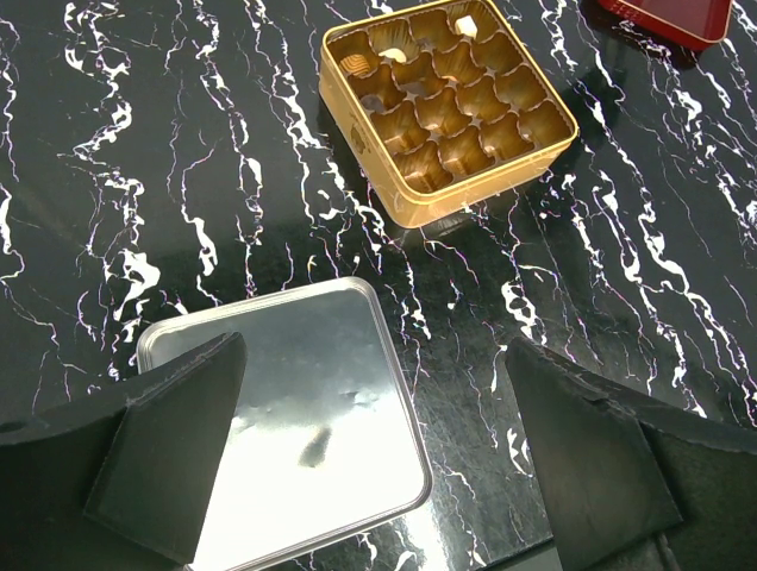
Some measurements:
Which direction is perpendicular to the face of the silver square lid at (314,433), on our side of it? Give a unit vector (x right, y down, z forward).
(0.16, -0.31, -0.94)
